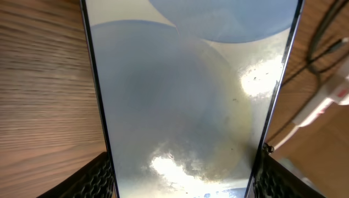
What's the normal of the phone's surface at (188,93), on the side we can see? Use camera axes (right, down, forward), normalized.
x=-0.02, y=0.40, z=-0.92
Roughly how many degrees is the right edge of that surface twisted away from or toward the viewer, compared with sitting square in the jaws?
toward by 1°
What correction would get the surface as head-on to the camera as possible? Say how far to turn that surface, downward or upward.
turn it up by 22°
